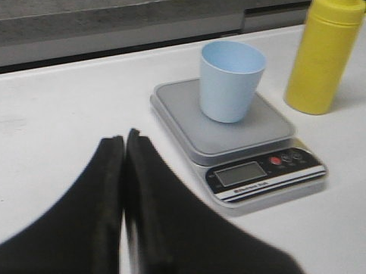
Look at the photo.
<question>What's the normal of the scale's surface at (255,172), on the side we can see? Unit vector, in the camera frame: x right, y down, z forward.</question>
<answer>x=0.17, y=-0.66, z=-0.73</answer>
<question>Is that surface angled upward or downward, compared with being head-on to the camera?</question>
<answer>Up</answer>
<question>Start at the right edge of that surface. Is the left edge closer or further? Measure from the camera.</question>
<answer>Closer</answer>
